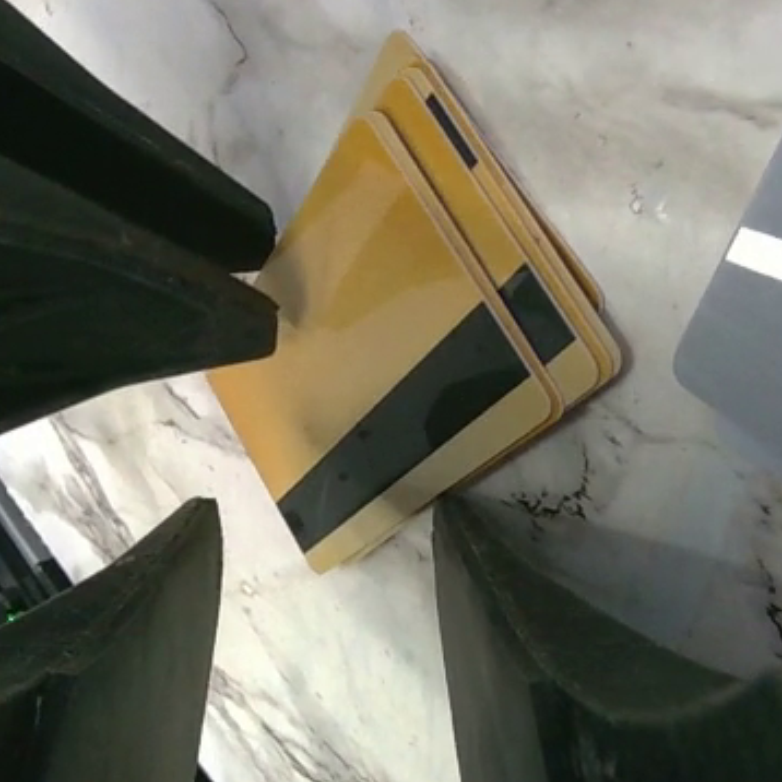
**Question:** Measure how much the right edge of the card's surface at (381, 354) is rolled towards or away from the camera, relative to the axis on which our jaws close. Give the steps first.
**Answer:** Normal (right, down, forward): x=-0.74, y=0.28, z=-0.61
Line between the fingertips: x=1.00, y=-0.01, z=0.03
Result: 50 deg towards.

